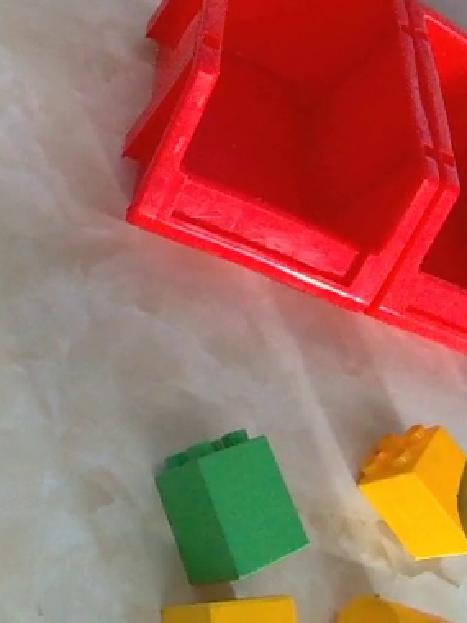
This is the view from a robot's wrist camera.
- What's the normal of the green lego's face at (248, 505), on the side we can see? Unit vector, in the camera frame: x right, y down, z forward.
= x=0.53, y=-0.41, z=-0.75
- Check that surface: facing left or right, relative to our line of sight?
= right
